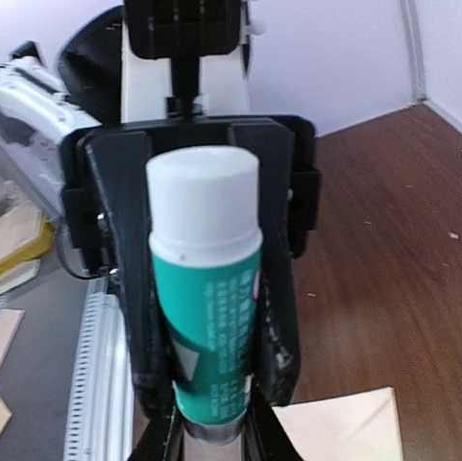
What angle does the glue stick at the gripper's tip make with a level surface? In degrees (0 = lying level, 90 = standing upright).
61°
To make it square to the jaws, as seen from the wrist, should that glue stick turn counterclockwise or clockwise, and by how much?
turn it 2° clockwise
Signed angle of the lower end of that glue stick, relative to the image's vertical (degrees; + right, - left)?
4
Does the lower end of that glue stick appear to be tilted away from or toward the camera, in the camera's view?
away
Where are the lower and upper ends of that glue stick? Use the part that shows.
(217, 441) and (198, 146)
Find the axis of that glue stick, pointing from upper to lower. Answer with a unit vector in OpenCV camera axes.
(0.02, 0.92, 0.39)
